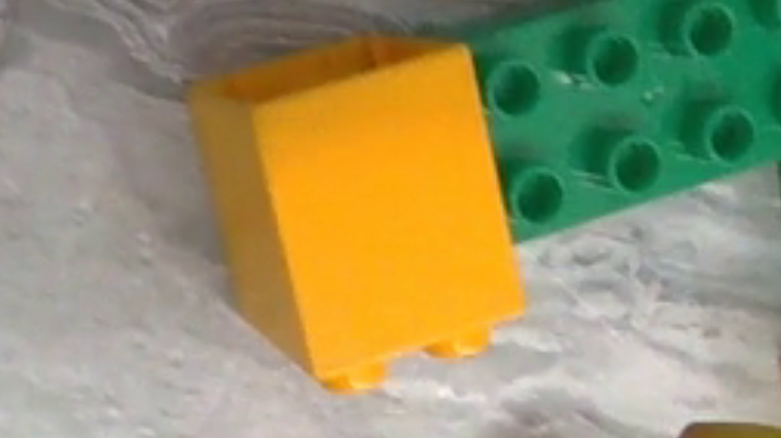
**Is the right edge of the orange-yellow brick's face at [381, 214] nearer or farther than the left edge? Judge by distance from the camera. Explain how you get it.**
Normal (right, down, forward): (0.39, 0.17, -0.90)
Result: Farther

